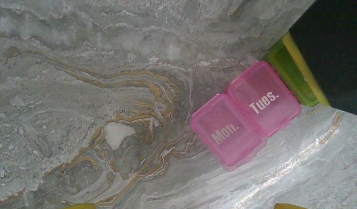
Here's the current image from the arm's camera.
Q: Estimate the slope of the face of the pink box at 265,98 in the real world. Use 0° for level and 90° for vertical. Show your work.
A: Normal (right, down, forward): (-0.08, 0.03, -1.00)
Up: (-0.06, 0.03, -1.00)
Result: 1°
